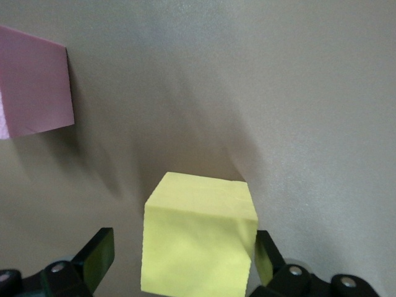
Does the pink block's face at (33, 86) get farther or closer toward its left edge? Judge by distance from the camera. Closer
